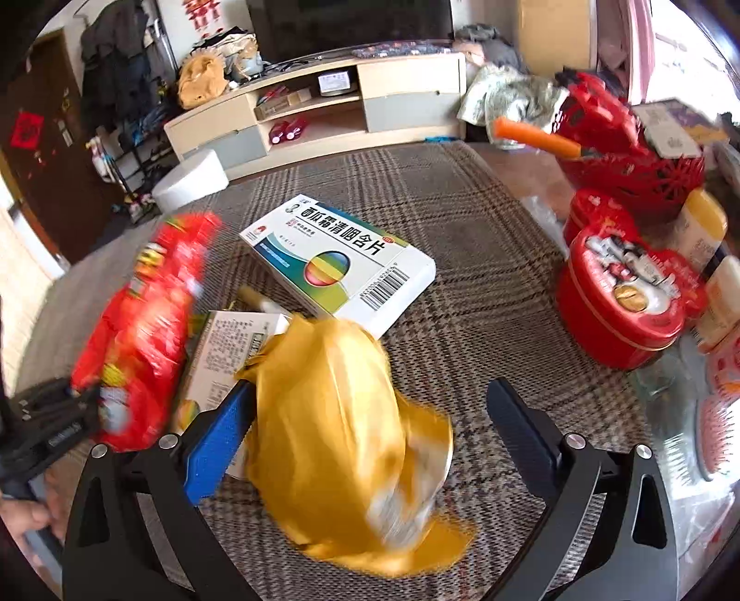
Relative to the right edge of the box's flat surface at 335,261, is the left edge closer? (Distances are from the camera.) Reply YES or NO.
NO
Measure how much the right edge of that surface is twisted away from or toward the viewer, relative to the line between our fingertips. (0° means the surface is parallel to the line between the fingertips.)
Toward the viewer by 9 degrees.
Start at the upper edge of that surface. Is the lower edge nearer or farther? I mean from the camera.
Nearer.
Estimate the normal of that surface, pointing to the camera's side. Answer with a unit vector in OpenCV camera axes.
(-0.14, -0.58, -0.80)
